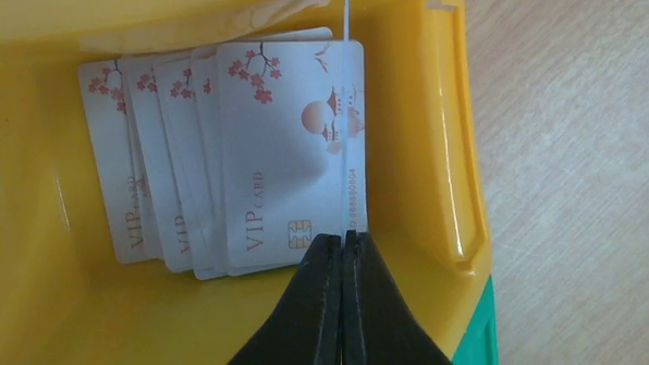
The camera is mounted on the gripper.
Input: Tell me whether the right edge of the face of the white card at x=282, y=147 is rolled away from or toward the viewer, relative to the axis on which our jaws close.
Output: Away.
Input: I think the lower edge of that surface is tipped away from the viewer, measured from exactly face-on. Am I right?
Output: Yes.
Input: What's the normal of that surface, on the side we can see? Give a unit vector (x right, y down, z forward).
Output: (0.09, 0.31, -0.95)
